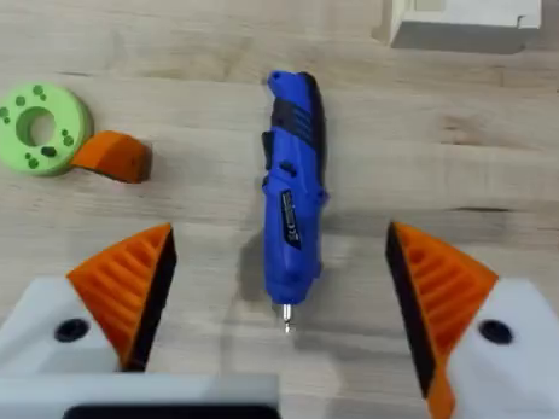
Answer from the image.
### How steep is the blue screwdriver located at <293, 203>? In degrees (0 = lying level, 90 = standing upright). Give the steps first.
Ends: lower <285, 332>; upper <301, 72>
Axis, upper to lower (right, down, forward): (-0.06, 0.99, -0.13)
Up: (-0.03, -0.08, -1.00)
Result: 3°

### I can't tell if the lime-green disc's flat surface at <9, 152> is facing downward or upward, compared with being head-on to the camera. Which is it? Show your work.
Normal (right, down, forward): (-0.03, -0.08, -1.00)
Result: up

